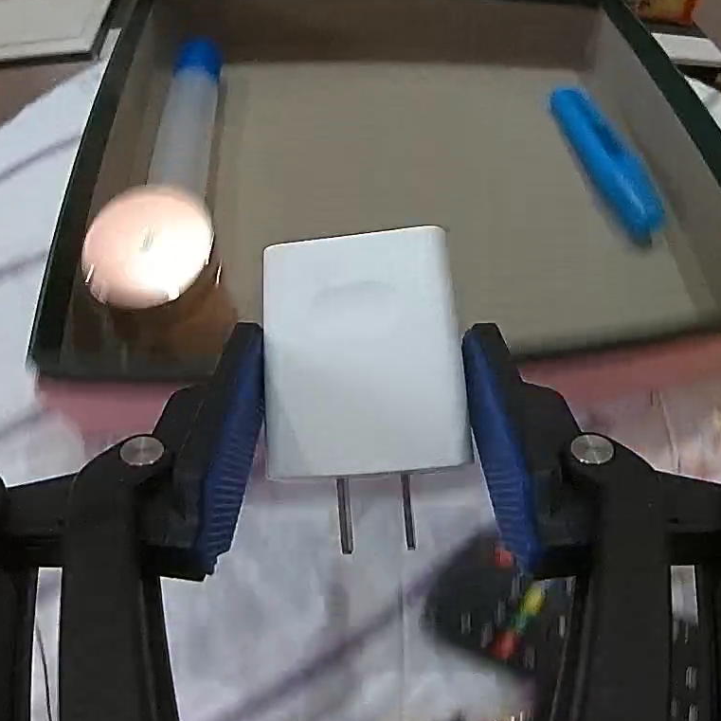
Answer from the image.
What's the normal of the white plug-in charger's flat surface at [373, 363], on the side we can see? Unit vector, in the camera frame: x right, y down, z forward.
(-0.11, -0.18, -0.98)
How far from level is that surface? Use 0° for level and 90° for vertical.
18°
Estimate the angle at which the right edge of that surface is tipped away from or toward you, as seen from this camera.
5° toward
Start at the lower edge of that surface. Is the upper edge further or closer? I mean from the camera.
Further
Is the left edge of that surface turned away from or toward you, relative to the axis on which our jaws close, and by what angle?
7° away
